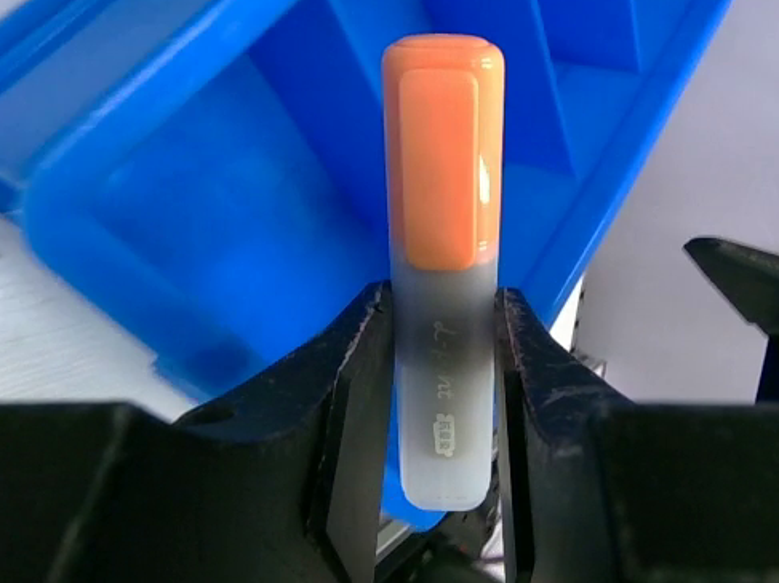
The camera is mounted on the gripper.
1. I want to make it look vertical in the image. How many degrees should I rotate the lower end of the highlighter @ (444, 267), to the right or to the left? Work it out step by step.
Ends: lower (447, 510); upper (441, 35)
Result: Turn it 1° to the left
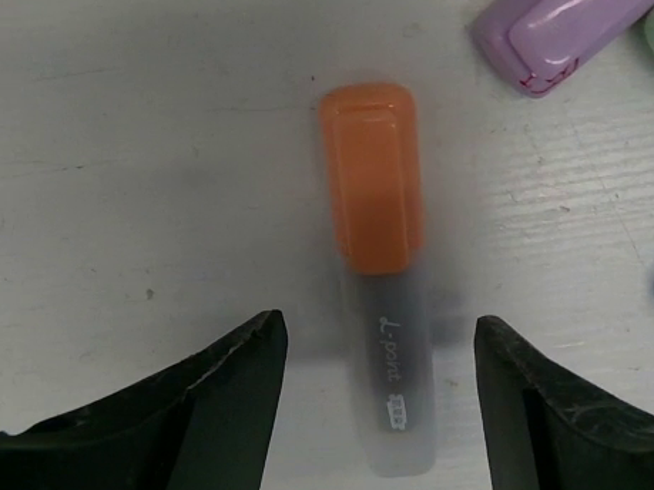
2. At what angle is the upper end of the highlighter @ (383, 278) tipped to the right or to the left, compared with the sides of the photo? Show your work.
Ends: upper (367, 84); lower (401, 476)
Result: 5° to the left
